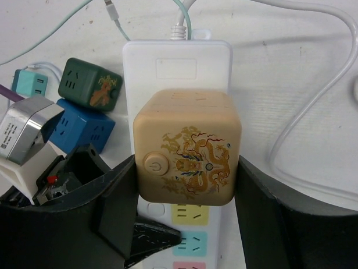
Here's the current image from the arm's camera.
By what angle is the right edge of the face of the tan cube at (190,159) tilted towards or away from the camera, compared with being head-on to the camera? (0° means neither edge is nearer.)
4° towards

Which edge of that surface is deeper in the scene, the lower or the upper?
lower

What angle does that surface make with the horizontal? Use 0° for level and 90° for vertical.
26°

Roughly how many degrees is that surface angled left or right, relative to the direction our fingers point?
4° left

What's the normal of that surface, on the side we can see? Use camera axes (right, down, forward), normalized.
x=-0.11, y=0.34, z=-0.93

